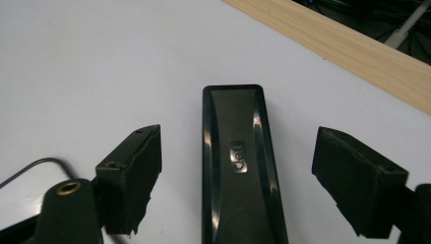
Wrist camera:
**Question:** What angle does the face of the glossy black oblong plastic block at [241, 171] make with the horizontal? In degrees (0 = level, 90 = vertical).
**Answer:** 1°

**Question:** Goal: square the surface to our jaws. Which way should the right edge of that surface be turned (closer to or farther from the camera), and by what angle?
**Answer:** turn it farther from the camera by 1°

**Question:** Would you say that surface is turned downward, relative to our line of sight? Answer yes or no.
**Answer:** no

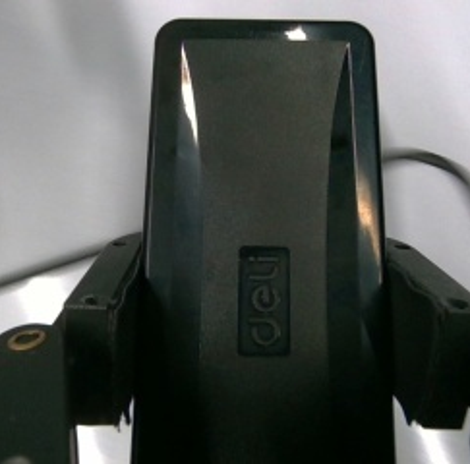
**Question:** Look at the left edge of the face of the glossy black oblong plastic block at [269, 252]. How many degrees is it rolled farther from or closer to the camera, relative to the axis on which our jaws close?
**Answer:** farther from the camera by 2°

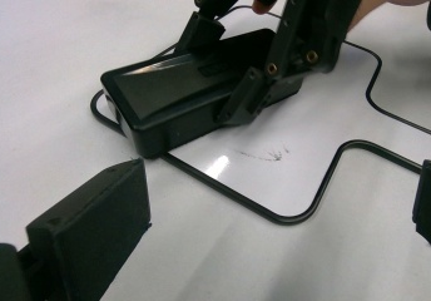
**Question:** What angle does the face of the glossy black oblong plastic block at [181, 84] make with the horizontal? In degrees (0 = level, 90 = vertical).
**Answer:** 9°

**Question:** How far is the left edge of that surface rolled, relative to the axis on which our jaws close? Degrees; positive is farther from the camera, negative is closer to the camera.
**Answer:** -11

